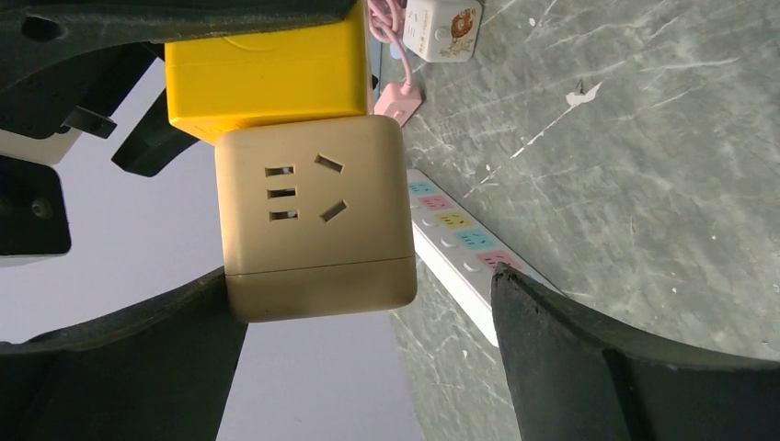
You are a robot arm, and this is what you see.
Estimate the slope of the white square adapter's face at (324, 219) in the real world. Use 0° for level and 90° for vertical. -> 70°.
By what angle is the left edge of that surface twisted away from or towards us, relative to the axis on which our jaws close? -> 1° towards.
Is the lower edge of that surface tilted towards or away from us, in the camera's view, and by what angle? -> 2° towards.
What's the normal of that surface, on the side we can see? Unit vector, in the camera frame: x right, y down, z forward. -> [0.02, -0.03, -1.00]
